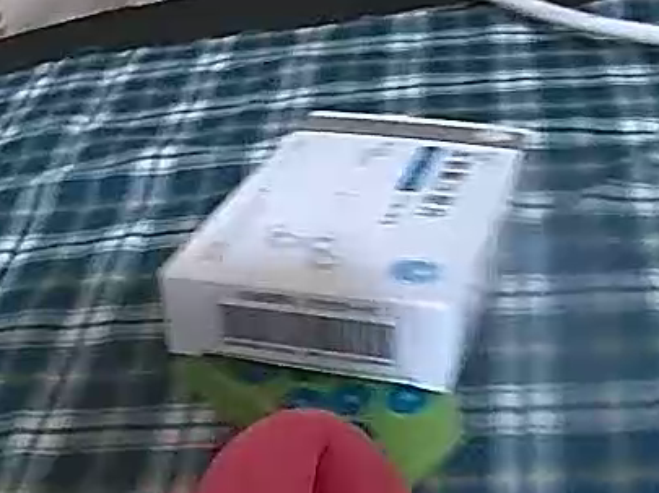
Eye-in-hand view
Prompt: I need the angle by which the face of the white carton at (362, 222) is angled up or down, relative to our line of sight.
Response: 63° up

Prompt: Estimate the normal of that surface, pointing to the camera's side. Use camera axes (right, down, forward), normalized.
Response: x=-0.03, y=-0.88, z=-0.47

